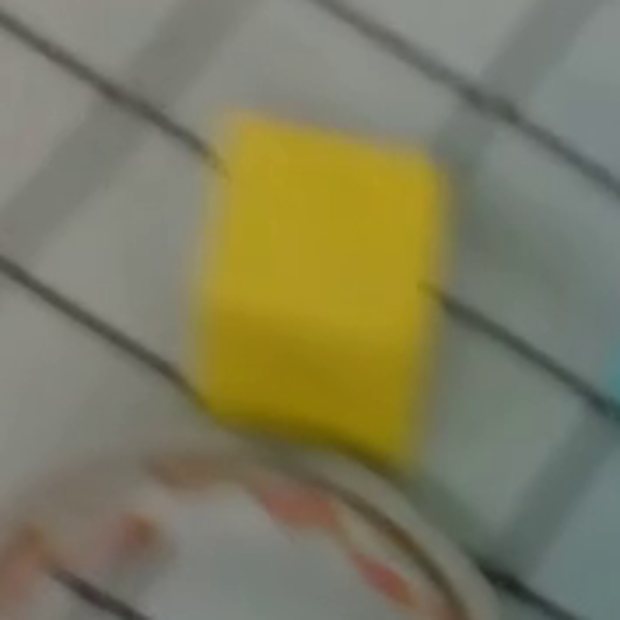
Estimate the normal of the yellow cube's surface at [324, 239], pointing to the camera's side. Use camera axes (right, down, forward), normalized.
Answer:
(0.04, -0.54, -0.84)
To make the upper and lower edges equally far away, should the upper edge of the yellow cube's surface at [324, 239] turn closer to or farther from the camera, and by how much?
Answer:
turn it closer to the camera by 35 degrees
